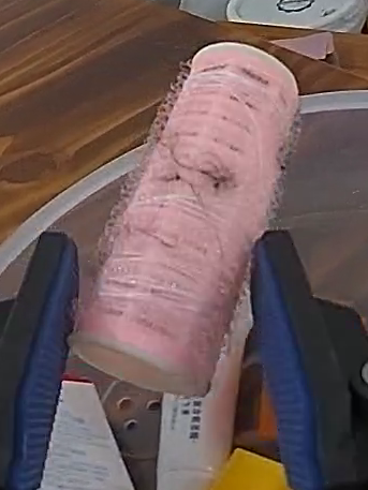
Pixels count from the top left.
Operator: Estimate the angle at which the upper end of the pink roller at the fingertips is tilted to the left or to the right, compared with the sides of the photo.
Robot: 21 degrees right
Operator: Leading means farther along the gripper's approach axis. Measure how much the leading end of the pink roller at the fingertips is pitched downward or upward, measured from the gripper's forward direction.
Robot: 37 degrees up
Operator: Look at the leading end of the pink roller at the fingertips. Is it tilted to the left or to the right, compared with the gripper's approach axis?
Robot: right
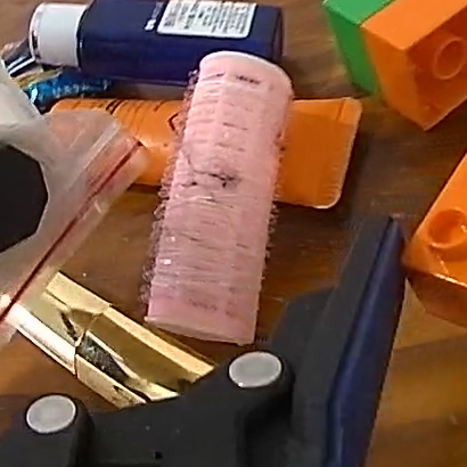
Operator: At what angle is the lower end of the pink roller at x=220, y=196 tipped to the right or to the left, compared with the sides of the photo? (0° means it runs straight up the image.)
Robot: 10 degrees left
